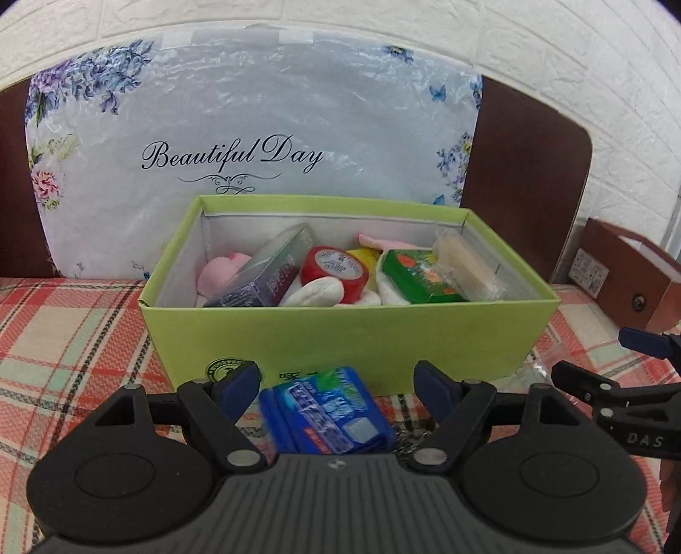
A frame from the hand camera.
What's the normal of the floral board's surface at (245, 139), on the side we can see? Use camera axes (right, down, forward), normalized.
(0.16, 0.53, -0.83)
